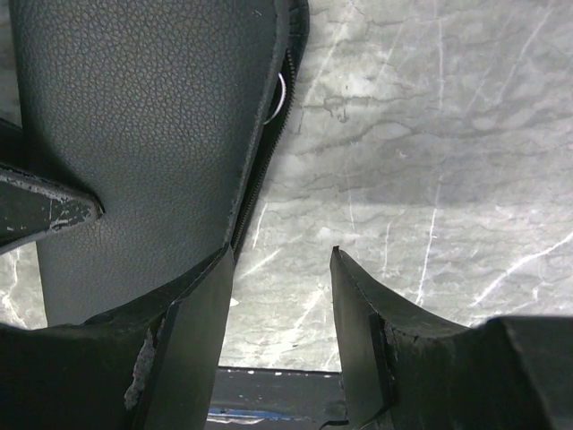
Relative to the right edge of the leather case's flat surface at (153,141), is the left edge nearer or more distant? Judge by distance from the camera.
More distant.

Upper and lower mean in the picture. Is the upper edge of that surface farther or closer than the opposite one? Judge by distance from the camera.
Closer.

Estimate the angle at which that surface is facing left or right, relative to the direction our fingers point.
3° left.

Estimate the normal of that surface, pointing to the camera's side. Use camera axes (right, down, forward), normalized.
(-0.07, 0.51, -0.86)

